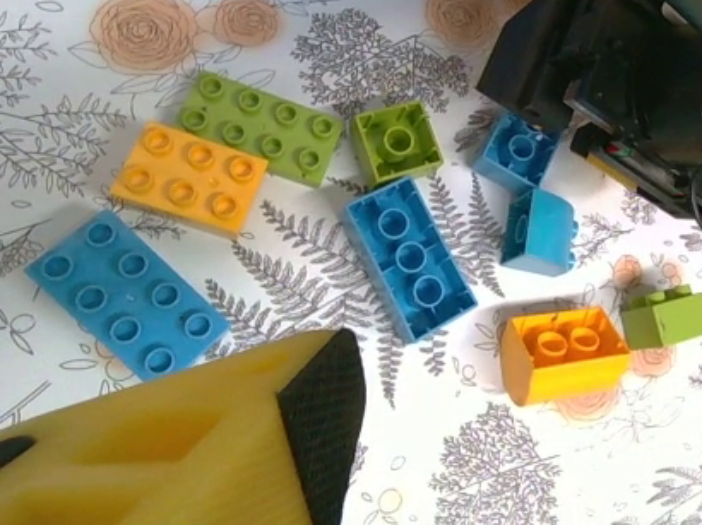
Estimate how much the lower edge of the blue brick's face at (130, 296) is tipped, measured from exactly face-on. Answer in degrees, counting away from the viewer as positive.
-7

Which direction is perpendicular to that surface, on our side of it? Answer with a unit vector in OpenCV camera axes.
x=0.15, y=-0.16, z=-0.98

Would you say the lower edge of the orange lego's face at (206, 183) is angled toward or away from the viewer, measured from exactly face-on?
Toward the viewer.

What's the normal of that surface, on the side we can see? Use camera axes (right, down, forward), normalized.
x=0.15, y=-0.16, z=-0.98

